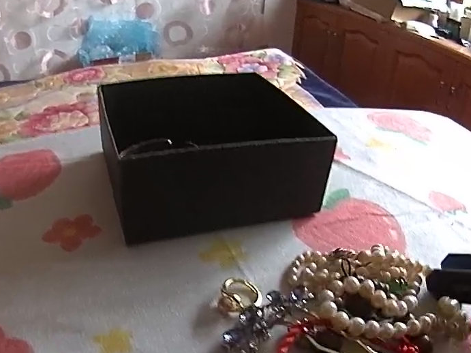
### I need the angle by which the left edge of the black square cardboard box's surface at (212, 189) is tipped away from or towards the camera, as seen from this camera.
towards by 21 deg

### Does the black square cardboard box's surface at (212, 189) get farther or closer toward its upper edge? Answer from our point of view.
closer

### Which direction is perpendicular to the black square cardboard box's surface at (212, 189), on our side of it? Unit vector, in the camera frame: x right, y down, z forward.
(0.34, 0.51, -0.79)

